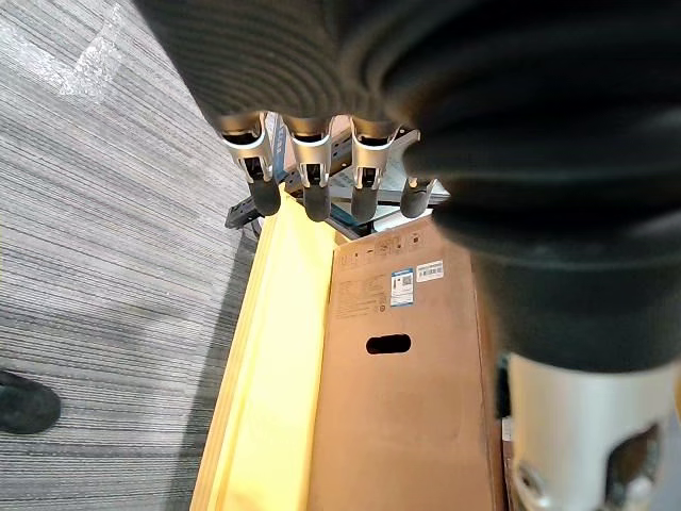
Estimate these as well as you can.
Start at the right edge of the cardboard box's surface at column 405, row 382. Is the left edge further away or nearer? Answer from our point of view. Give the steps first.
Normal (right, down, forward): [-0.65, -0.40, -0.64]
Result: further away
